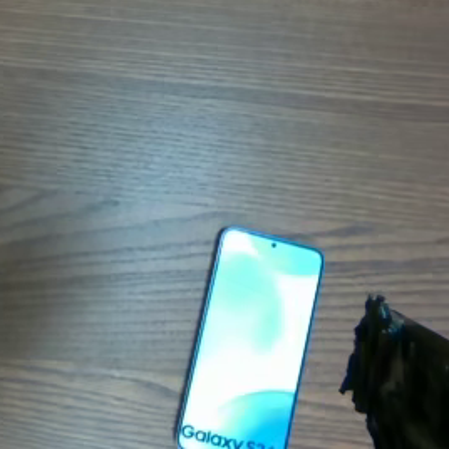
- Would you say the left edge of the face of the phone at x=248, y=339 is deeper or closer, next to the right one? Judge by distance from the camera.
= closer
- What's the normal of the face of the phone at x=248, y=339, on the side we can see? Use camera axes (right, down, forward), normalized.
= x=0.28, y=0.03, z=-0.96
